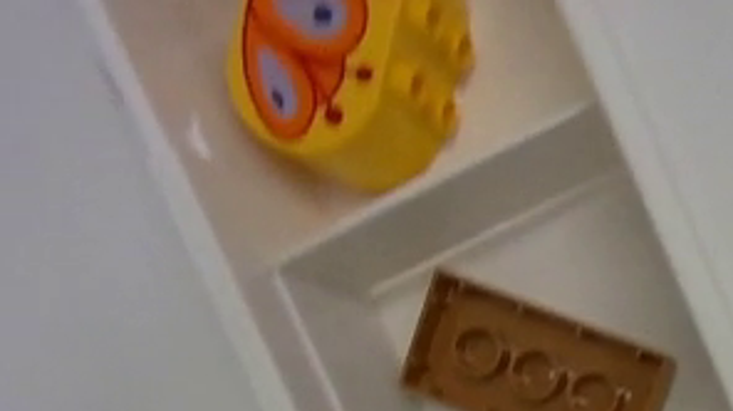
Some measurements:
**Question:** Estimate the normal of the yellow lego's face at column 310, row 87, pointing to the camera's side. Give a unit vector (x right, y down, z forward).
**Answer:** (-0.43, -0.25, -0.86)

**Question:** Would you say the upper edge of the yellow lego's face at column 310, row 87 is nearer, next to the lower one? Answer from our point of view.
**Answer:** no

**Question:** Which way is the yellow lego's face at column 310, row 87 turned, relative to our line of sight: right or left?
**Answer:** left

